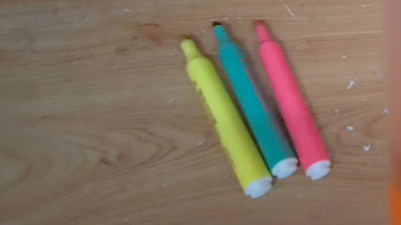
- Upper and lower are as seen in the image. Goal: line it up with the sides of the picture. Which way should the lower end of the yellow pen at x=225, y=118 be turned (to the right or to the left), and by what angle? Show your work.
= Ends: lower x=263, y=194; upper x=186, y=37
Result: Turn it 26 deg left.
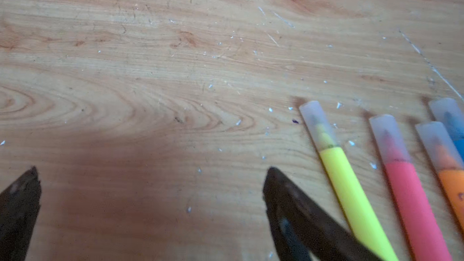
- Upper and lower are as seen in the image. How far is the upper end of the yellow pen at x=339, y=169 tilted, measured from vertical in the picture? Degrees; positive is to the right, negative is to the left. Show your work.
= Ends: upper x=306, y=102; lower x=383, y=260
Result: -26
